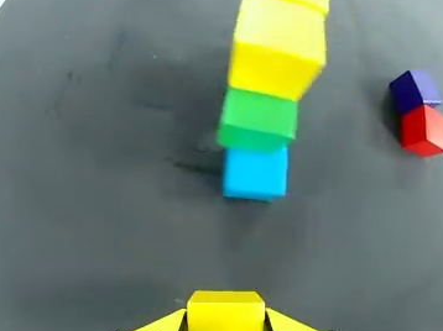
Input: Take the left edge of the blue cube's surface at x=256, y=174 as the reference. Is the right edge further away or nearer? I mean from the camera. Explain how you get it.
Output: Normal (right, down, forward): x=0.07, y=-0.14, z=-0.99
Result: further away
